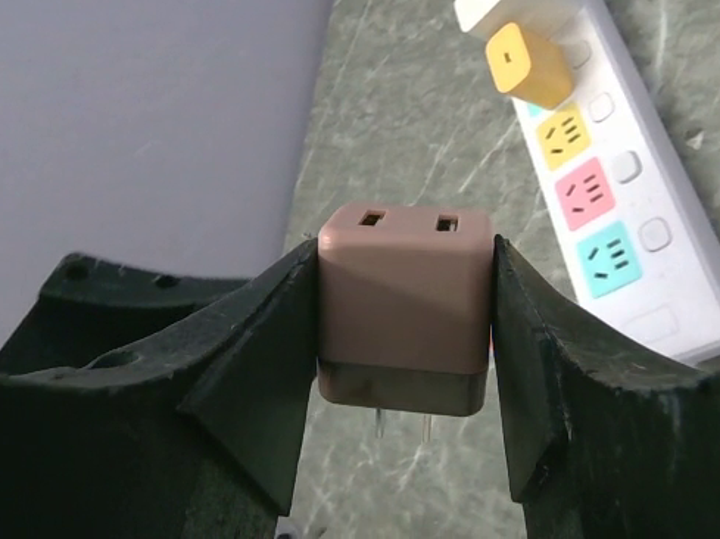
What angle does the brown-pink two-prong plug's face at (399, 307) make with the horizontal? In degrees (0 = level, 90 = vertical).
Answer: 53 deg
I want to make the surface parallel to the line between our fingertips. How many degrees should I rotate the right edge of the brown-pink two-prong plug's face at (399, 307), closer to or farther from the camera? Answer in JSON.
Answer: {"turn": "farther", "degrees": 4}
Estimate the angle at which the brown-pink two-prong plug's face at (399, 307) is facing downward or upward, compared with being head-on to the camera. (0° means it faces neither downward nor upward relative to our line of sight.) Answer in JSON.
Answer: {"direction": "down", "degrees": 25}
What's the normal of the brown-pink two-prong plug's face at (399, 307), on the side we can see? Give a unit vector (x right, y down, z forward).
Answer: x=-0.18, y=0.36, z=-0.91
